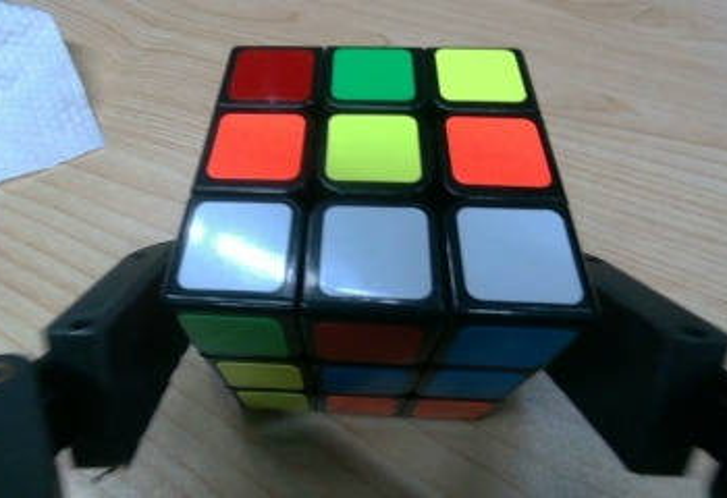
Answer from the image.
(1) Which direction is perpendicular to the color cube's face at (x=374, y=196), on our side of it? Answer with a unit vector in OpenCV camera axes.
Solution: [0.07, -0.50, -0.86]
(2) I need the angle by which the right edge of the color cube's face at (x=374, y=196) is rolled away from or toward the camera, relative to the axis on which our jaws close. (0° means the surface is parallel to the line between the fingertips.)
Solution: toward by 2°
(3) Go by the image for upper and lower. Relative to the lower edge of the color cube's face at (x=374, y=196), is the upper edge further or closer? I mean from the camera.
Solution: further
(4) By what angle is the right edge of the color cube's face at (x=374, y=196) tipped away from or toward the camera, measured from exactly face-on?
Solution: away by 6°
